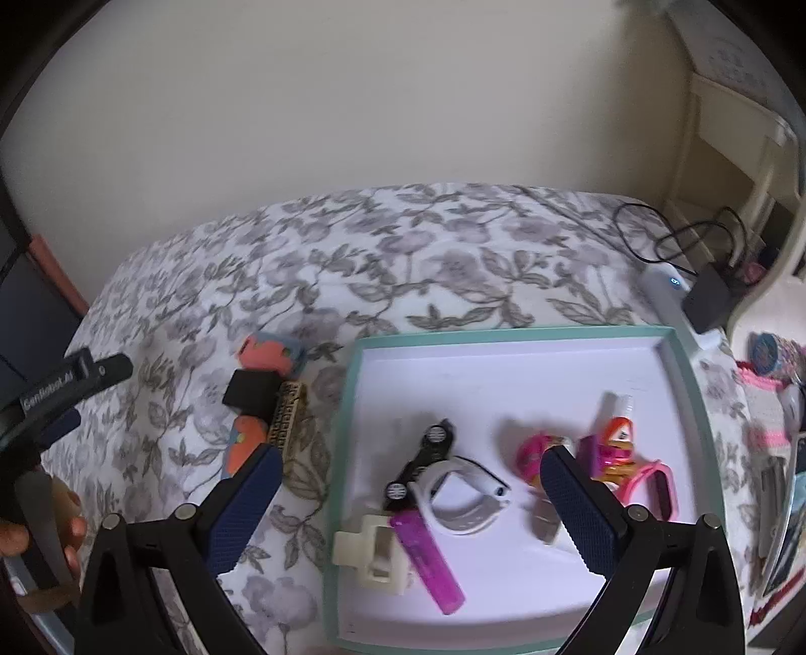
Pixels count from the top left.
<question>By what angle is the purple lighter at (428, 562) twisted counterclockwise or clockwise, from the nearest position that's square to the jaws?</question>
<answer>Counterclockwise by 26°</answer>
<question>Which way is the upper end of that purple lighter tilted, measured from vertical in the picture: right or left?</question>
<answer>Left</answer>
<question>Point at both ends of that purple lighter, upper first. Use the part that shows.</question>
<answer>(402, 510) and (456, 611)</answer>
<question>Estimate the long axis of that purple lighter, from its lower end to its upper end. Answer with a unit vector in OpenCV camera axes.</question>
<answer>x=-0.40, y=-0.89, z=0.22</answer>
